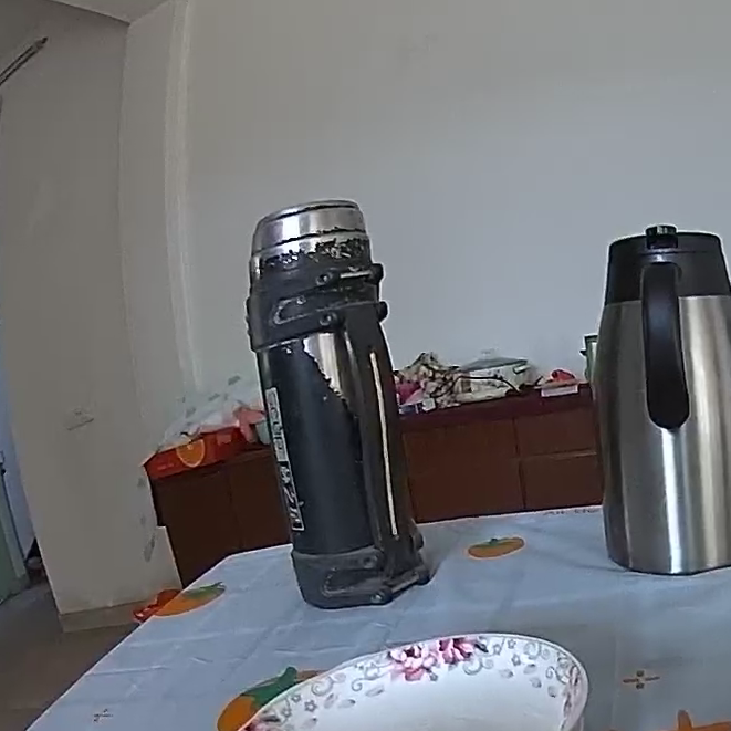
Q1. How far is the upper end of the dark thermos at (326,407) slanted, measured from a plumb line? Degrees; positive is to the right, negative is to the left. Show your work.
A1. Ends: upper (300,205); lower (372,607)
Axis, lower to upper (right, down, forward): [-0.19, -0.98, 0.02]
Up: [-0.18, -0.98, -0.01]
Result: -1

